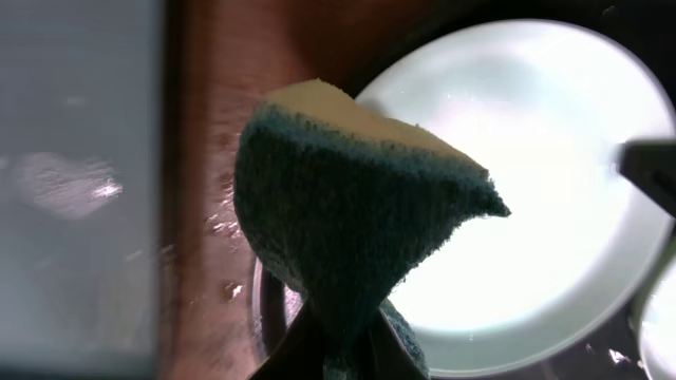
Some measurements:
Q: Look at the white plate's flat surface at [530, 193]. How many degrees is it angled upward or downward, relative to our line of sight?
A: Downward by 23°
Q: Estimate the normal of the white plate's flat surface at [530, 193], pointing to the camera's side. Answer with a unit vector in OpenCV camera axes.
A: (0.05, 0.32, -0.95)
